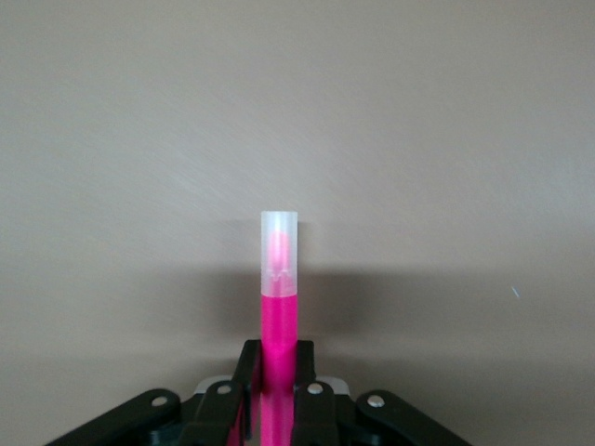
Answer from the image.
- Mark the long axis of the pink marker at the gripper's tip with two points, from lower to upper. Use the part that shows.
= 280,445 and 279,212
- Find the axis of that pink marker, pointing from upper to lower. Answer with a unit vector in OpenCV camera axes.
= [0.01, 1.00, -0.06]
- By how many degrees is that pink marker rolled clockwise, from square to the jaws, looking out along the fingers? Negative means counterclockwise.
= 1
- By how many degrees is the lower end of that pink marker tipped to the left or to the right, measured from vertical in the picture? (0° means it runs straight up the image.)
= 0°
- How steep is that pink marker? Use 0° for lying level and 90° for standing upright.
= 2°
